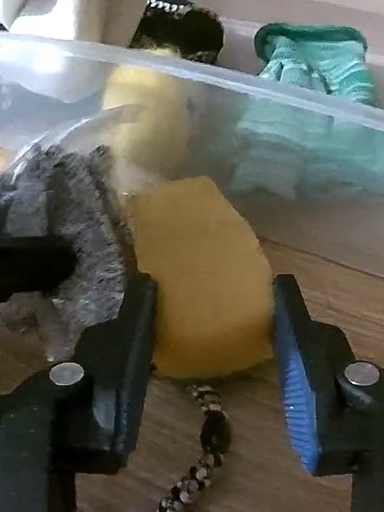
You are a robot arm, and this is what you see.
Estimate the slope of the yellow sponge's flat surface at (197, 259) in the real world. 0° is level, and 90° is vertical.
6 deg
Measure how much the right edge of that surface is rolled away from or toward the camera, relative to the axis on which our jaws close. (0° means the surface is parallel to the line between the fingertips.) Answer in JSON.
{"direction": "toward", "degrees": 1}
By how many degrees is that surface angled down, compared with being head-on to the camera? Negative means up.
-36
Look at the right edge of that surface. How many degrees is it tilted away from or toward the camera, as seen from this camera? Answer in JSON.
{"direction": "toward", "degrees": 3}
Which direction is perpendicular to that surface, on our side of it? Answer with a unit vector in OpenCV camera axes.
(-0.05, -0.60, -0.80)
